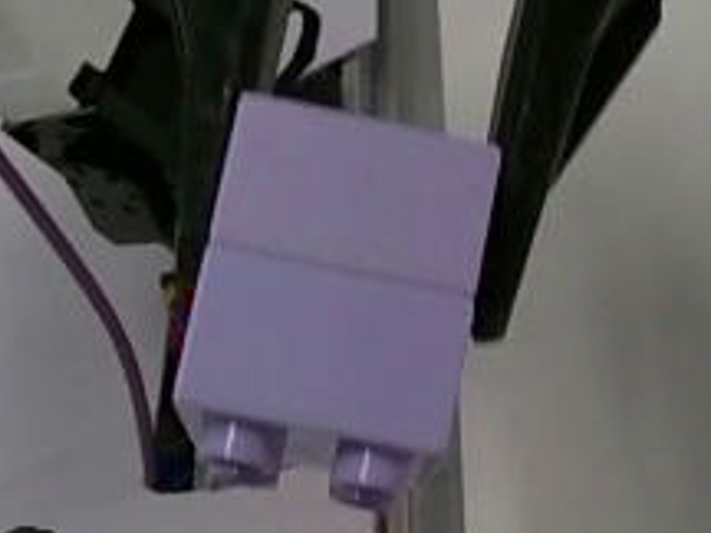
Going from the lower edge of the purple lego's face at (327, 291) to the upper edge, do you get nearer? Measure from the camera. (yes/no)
No.

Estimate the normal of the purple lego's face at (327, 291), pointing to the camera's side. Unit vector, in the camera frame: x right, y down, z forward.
(0.05, -0.28, -0.96)

